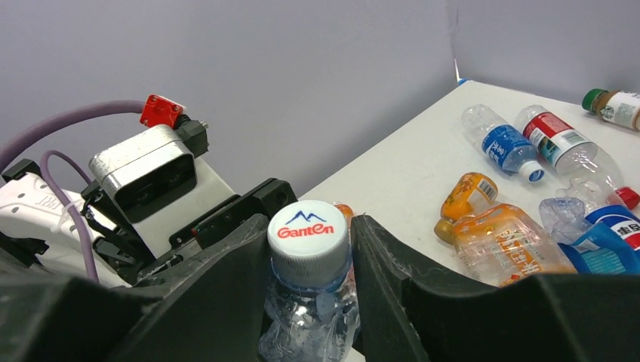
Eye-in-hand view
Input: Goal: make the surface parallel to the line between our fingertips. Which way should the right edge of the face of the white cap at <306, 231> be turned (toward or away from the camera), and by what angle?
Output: turn it 8° away from the camera
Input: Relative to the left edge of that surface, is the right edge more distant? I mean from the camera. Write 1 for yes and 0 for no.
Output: 0
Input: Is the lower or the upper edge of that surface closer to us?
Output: lower
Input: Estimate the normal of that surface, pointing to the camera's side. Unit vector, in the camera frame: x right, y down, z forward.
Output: [-0.12, -0.70, -0.71]
